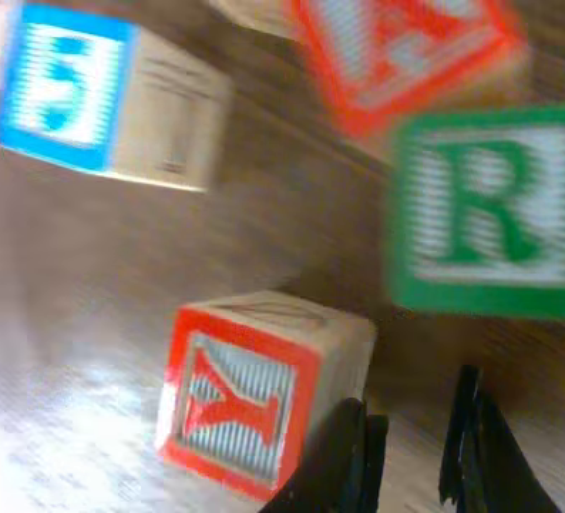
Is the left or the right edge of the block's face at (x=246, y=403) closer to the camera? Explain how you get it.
Normal (right, down, forward): x=-0.49, y=0.00, z=-0.87
Result: Right
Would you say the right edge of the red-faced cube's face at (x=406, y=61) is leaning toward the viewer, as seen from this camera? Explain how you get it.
Normal (right, down, forward): x=-0.49, y=0.03, z=-0.87
Result: Yes
